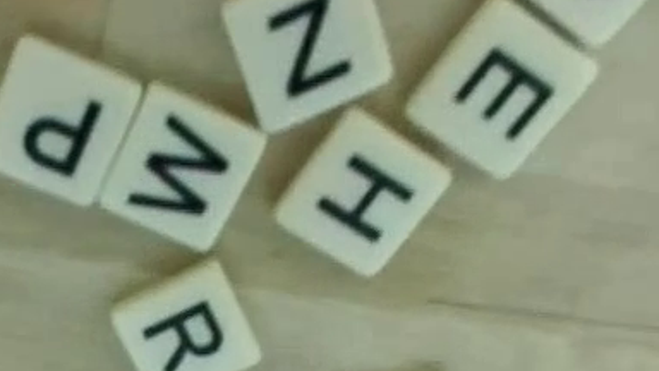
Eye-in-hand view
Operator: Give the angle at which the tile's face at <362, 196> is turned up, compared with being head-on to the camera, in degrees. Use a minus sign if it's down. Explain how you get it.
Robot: Normal (right, down, forward): (0.16, 0.34, -0.93)
Result: -21
